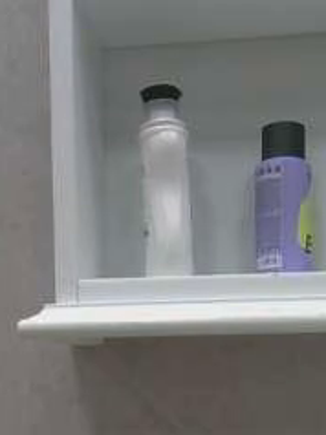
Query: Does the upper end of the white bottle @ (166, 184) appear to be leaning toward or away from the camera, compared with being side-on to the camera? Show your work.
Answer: Ends: upper (160, 84); lower (170, 275)
Axis, lower to upper (right, down, forward): x=-0.05, y=-0.97, z=0.23
Result: Away from the camera
